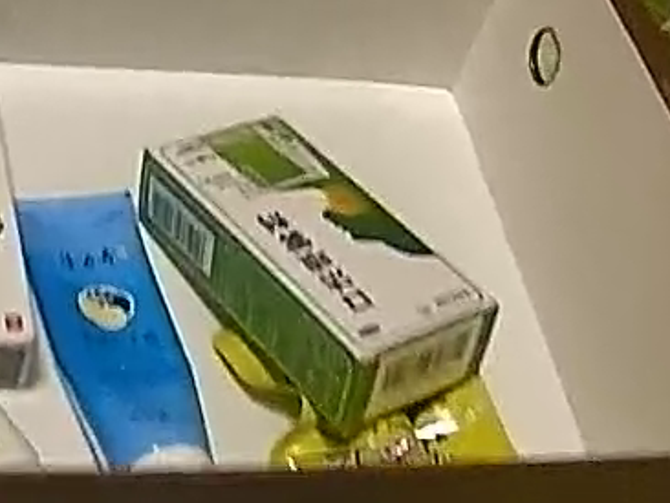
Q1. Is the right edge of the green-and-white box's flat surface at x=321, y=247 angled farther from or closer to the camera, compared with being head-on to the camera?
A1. Farther from the camera

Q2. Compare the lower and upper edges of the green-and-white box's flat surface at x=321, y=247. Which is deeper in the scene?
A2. The upper edge

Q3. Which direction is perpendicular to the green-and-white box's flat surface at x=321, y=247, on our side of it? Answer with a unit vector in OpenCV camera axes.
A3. [0.17, -0.78, -0.61]

